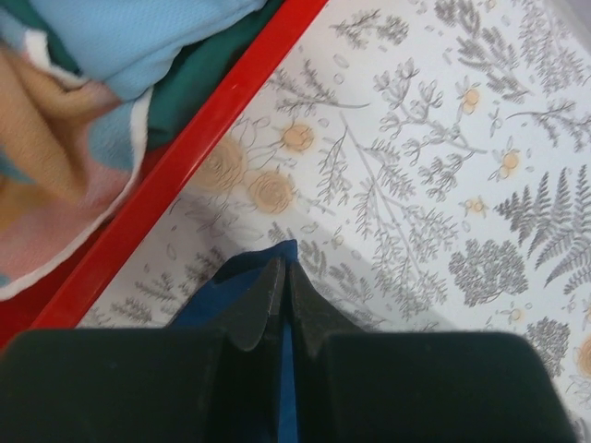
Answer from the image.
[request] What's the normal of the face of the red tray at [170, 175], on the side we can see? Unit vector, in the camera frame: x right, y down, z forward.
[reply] (0.23, 0.10, -0.97)
